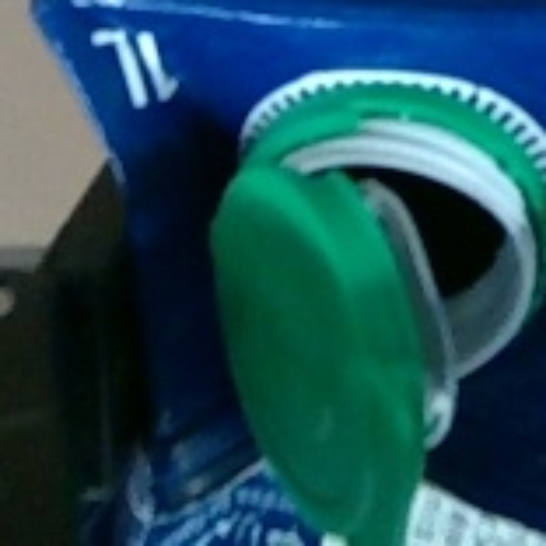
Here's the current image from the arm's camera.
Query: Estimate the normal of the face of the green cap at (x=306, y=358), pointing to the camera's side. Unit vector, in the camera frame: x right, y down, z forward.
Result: (-0.68, 0.42, -0.60)
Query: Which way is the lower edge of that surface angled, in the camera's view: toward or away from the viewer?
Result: Away from the viewer.
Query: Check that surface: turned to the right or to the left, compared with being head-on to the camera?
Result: To the left.
